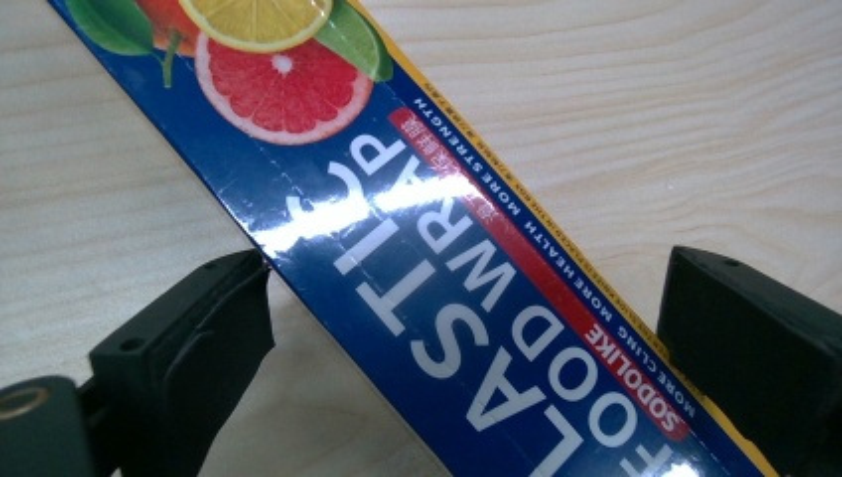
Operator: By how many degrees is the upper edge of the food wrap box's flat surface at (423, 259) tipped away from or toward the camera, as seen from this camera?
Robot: Away by 9°.
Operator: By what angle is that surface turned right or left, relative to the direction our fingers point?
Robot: Right by 11°.
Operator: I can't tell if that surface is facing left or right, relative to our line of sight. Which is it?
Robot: Right.
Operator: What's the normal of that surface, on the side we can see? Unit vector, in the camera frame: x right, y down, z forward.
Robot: x=0.17, y=-0.19, z=-0.97
